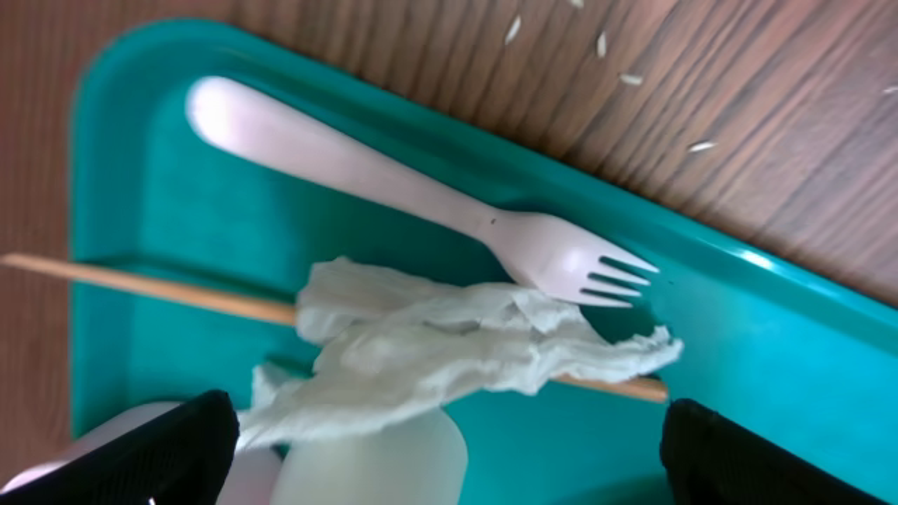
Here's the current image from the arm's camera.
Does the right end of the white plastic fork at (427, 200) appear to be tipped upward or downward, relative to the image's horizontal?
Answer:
down
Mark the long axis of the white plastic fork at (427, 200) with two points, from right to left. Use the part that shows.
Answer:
(645, 296) and (187, 95)
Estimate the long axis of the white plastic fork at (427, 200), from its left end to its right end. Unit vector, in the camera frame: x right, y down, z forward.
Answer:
x=0.92, y=0.40, z=0.01
